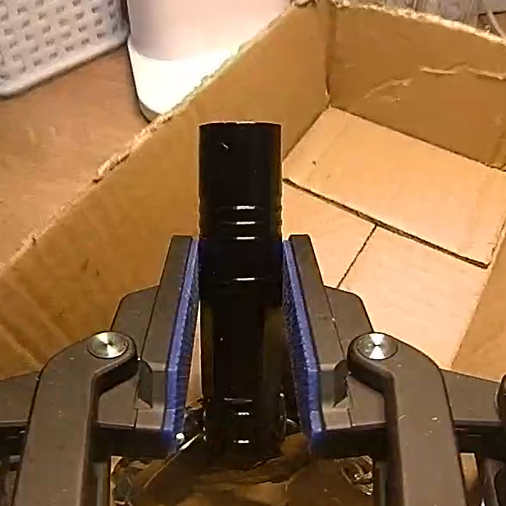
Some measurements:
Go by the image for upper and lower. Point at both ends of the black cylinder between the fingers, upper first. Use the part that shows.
(238, 123) and (246, 463)
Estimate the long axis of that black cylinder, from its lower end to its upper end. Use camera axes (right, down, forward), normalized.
x=-0.02, y=-0.99, z=-0.15
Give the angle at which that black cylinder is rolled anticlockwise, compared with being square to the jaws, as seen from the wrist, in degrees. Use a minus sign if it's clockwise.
1
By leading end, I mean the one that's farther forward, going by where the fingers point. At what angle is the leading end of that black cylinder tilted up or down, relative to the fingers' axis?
Up by 68 deg
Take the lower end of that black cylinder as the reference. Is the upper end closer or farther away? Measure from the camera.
Closer
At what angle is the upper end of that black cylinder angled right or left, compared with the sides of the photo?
Left by 1 deg
